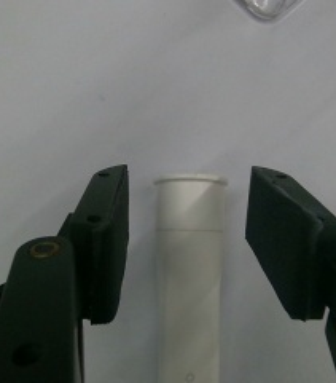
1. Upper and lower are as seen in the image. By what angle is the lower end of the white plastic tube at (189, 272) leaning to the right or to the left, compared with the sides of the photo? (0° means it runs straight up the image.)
1 degree right
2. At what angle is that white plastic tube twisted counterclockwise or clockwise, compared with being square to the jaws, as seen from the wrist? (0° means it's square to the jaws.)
1 degree CCW
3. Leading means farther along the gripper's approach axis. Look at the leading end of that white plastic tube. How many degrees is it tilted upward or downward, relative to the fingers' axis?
65 degrees up
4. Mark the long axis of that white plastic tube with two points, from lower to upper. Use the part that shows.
(191, 382) and (186, 174)
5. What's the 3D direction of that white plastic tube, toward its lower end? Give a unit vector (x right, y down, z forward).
[0.02, 0.99, -0.12]
